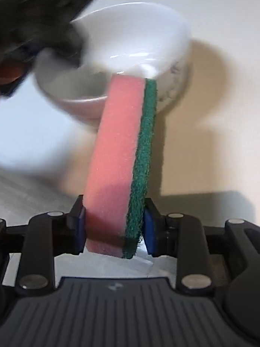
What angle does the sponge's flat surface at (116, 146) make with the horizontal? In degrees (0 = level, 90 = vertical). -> 15°
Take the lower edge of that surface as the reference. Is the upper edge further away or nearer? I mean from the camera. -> further away
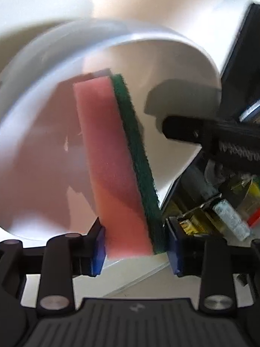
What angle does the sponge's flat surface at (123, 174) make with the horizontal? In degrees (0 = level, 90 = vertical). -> 70°
